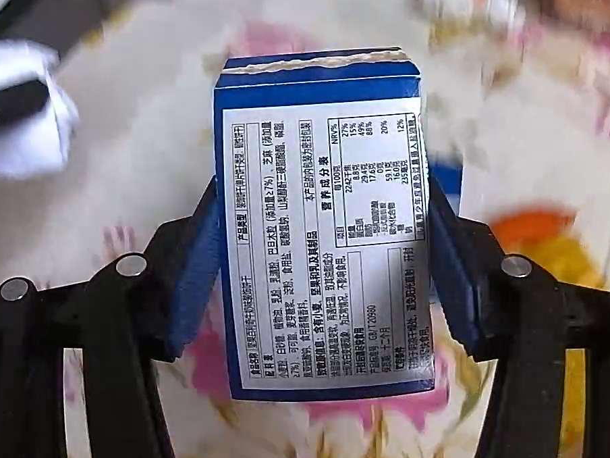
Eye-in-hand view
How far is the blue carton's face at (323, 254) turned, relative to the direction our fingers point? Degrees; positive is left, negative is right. -3
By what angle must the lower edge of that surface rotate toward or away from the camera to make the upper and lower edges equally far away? Turn it 7 degrees toward the camera.
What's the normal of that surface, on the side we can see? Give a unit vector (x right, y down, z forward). (-0.01, 0.07, -1.00)
